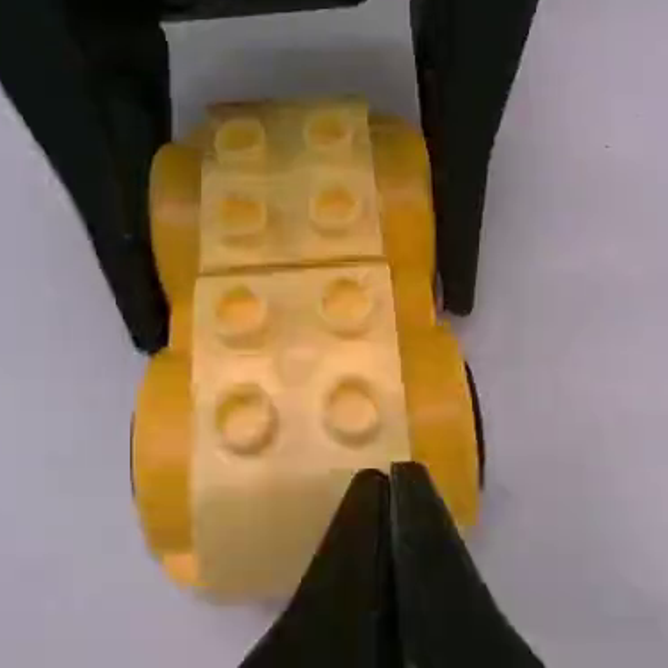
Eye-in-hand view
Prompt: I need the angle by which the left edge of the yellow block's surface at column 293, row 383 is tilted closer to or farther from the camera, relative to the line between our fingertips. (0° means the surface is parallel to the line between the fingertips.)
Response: 0 degrees

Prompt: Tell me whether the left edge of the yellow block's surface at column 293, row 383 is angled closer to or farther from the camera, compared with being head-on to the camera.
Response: farther

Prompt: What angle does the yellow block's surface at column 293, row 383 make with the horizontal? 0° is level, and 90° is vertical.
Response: 5 degrees

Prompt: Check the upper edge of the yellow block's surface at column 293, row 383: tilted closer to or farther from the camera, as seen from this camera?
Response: farther

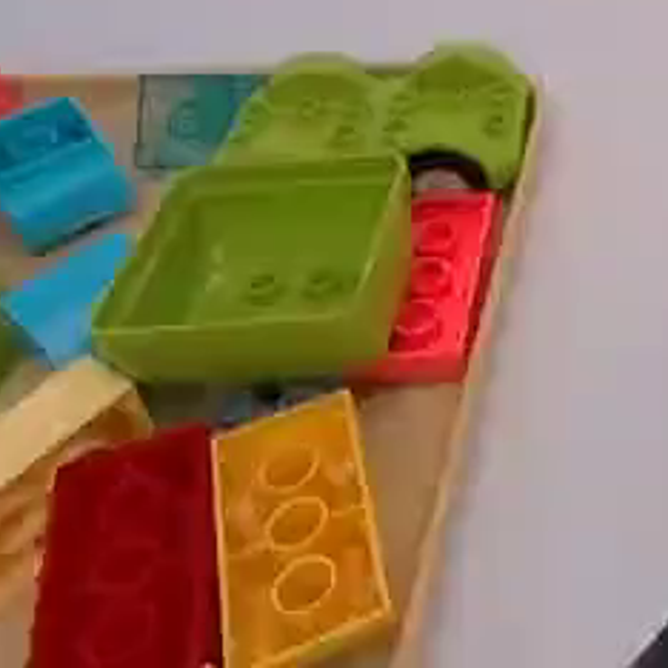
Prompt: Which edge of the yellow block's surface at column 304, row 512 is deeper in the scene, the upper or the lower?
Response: upper

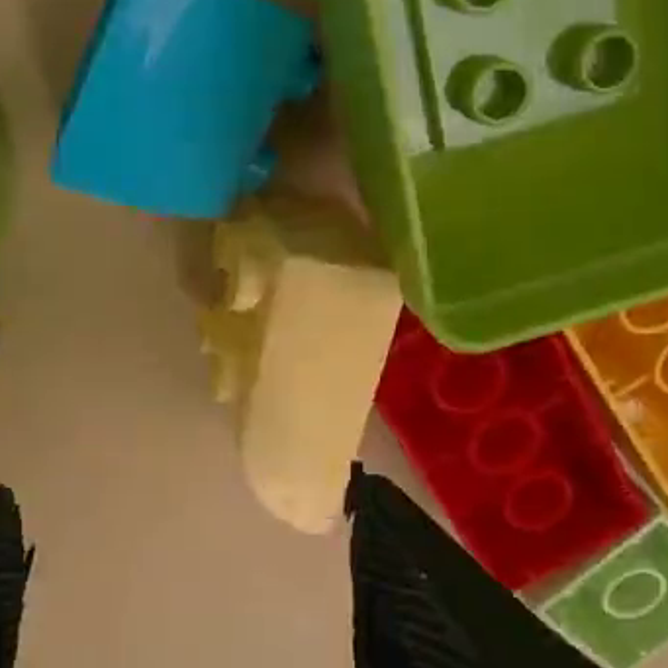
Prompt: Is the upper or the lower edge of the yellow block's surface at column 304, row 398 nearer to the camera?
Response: upper

